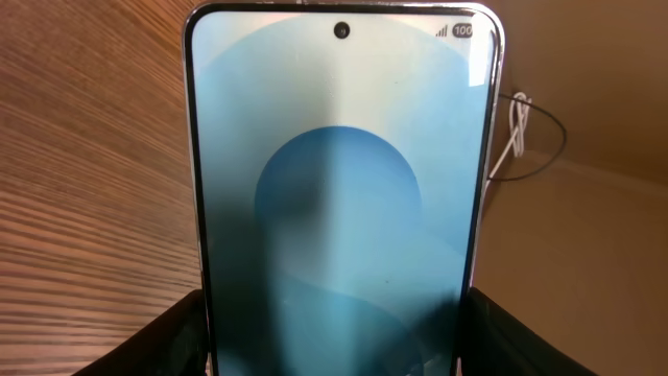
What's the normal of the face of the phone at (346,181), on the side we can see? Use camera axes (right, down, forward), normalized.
x=0.02, y=0.22, z=-0.98

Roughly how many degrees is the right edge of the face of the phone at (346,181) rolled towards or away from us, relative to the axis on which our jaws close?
1 degree away from us

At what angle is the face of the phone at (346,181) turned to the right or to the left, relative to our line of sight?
3 degrees to the right

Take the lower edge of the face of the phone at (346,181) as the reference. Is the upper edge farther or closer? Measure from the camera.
Closer

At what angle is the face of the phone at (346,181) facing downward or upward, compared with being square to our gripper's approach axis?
13 degrees upward

